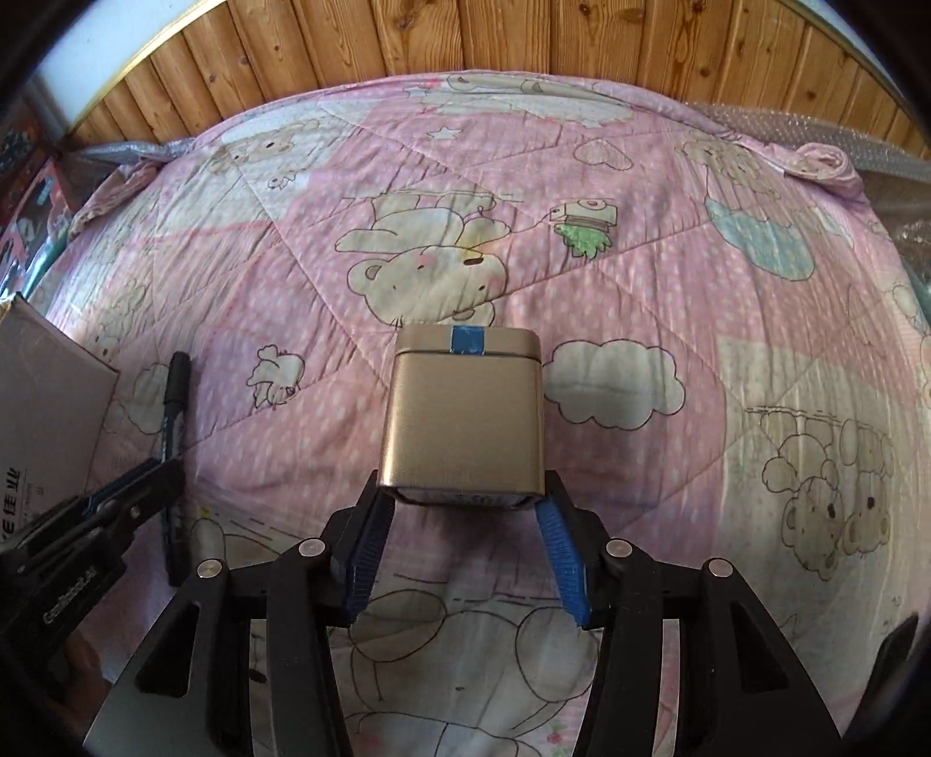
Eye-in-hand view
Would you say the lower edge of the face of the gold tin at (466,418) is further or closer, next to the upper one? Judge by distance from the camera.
closer
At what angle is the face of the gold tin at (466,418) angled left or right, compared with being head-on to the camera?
2 deg left
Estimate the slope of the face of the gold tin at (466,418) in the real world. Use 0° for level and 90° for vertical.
2 deg
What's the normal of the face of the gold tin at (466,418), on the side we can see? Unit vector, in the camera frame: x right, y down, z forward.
[-0.04, -0.42, -0.91]
